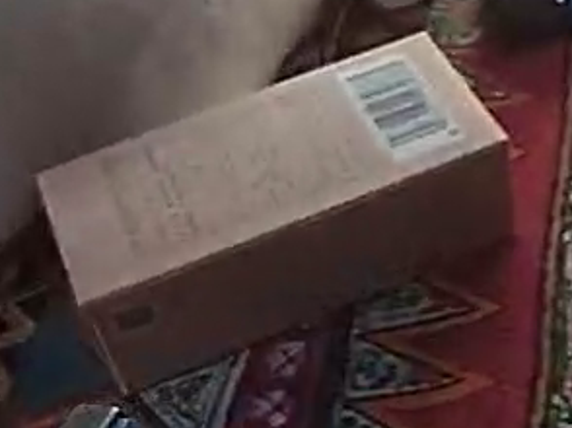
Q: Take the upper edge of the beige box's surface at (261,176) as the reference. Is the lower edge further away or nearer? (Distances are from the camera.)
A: nearer
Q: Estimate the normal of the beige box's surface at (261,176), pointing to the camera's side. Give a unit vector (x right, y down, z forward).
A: [-0.16, -0.67, -0.72]
